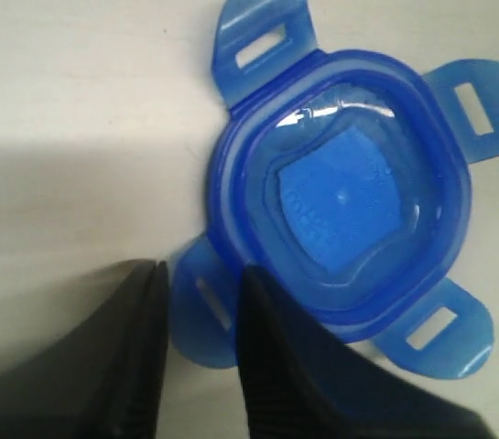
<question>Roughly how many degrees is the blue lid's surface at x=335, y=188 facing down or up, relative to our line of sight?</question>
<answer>down by 3 degrees</answer>
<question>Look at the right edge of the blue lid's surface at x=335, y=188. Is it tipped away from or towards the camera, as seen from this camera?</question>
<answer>away</answer>
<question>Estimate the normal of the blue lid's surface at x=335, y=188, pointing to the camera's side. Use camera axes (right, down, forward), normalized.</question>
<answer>x=0.37, y=0.11, z=-0.92</answer>
